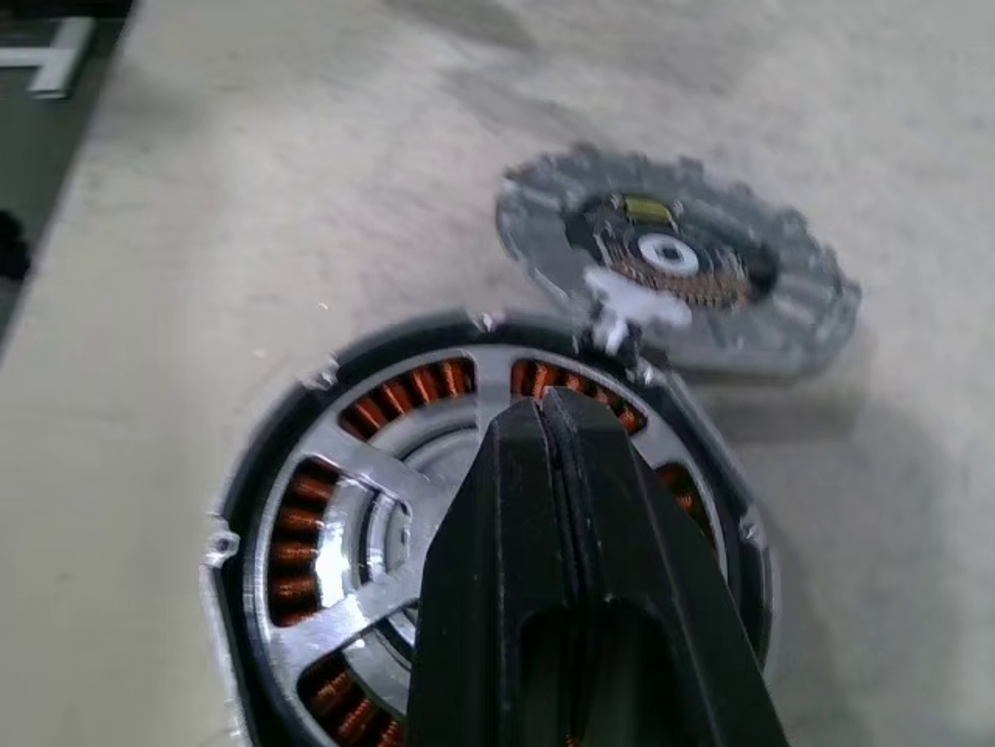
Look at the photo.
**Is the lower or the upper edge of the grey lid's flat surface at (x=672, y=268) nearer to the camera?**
The lower edge.

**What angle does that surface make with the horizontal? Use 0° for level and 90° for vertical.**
13°.

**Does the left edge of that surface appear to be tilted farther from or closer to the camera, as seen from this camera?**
Closer to the camera.

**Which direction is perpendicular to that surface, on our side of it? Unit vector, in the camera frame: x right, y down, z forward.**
x=0.18, y=-0.66, z=-0.73

